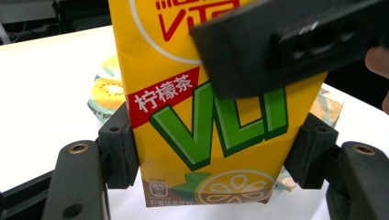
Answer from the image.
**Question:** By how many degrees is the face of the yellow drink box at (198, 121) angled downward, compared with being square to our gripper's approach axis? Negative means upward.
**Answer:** 14

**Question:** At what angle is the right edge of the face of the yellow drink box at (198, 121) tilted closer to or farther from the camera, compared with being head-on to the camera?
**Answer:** Farther by 4°

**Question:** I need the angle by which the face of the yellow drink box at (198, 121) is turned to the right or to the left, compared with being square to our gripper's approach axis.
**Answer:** Right by 2°

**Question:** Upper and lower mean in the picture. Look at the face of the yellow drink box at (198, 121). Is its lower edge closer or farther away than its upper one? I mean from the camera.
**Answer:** Farther away

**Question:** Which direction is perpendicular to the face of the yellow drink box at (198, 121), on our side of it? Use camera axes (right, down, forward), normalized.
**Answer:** (0.04, 0.52, -0.85)

